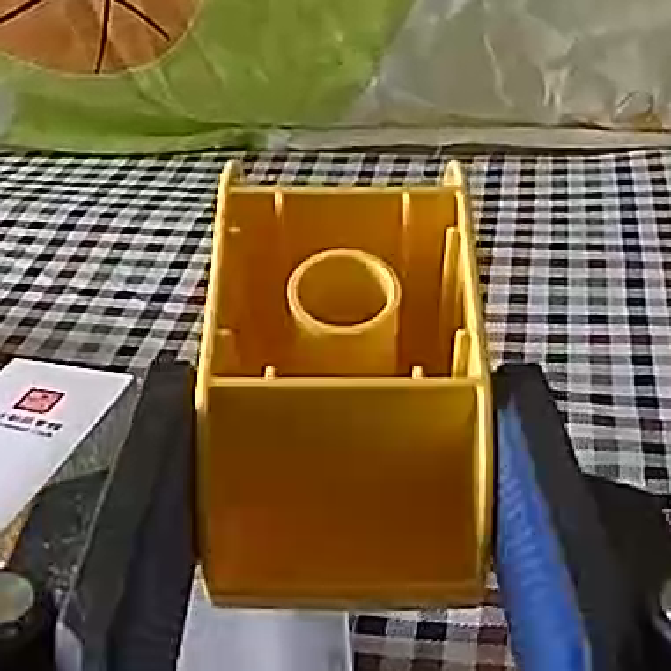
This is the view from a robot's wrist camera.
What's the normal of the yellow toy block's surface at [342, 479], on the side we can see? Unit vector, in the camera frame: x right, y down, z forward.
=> (0.05, 0.37, -0.93)
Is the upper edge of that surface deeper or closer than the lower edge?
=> closer
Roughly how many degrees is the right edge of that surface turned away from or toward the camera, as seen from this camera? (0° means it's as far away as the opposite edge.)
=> away by 3 deg
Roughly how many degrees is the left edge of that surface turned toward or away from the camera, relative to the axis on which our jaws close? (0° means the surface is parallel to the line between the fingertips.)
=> toward by 3 deg
